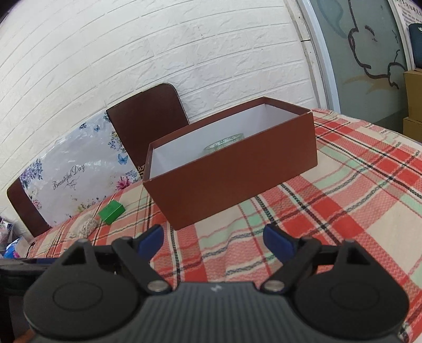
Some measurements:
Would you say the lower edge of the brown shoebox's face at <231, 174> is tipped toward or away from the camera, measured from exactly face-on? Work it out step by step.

Normal (right, down, forward): x=0.22, y=0.46, z=-0.86
Result: Away from the camera.

